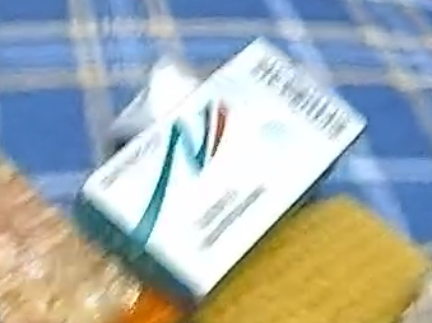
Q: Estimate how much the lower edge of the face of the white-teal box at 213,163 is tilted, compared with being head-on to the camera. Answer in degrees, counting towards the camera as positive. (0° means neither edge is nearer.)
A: 33
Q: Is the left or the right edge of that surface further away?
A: right
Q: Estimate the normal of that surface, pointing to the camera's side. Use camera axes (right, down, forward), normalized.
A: [0.24, -0.53, -0.82]
